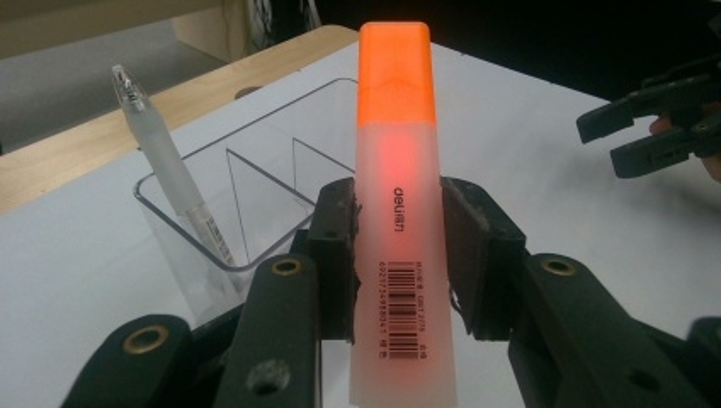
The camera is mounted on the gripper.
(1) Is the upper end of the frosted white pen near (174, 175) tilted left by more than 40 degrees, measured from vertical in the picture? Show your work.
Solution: Ends: upper (114, 66); lower (226, 269)
Result: no
